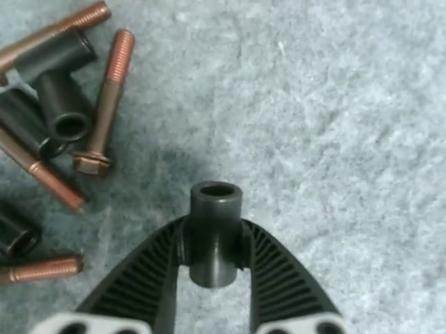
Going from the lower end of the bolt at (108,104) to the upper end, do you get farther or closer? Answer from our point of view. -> farther
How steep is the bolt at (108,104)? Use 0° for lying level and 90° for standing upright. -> 4°
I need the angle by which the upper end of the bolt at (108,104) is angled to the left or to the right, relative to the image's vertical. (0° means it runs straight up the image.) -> 15° right
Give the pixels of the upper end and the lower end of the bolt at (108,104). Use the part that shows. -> (128,31) and (89,174)
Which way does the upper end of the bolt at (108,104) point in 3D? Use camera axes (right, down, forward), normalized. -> (0.19, -0.97, 0.18)
